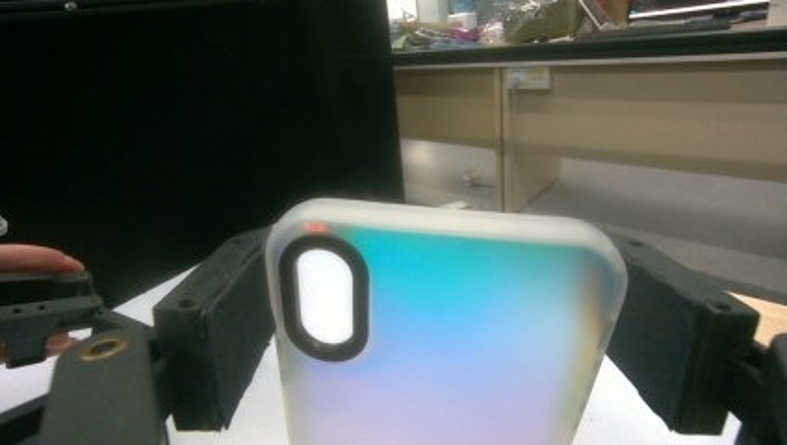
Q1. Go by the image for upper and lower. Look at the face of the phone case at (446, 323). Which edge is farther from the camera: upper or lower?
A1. Lower

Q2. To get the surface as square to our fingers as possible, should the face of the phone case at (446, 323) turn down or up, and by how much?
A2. Turn it 4° up

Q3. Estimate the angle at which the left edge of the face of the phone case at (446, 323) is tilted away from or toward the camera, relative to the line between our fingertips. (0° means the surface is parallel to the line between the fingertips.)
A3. 4° away

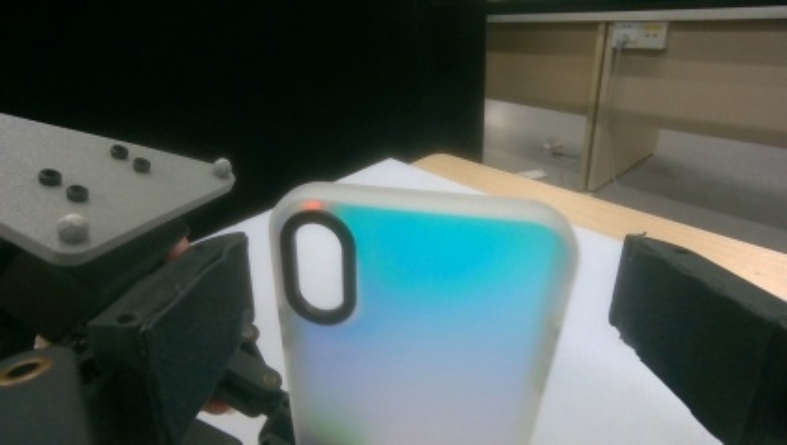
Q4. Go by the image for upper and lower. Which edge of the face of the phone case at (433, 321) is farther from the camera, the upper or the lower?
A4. Lower

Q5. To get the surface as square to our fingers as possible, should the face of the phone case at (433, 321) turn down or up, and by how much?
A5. Turn it 7° up

